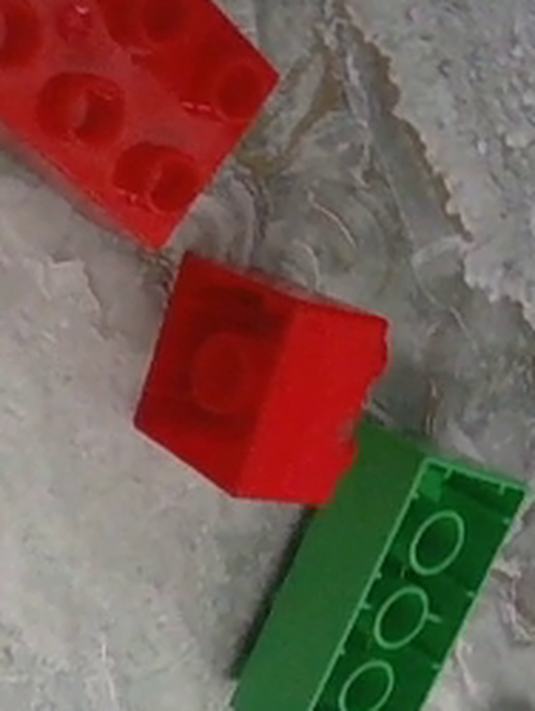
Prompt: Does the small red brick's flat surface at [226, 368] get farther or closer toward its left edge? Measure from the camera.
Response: Farther.

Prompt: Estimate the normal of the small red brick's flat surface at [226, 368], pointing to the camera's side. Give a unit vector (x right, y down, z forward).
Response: (-0.74, -0.15, -0.65)

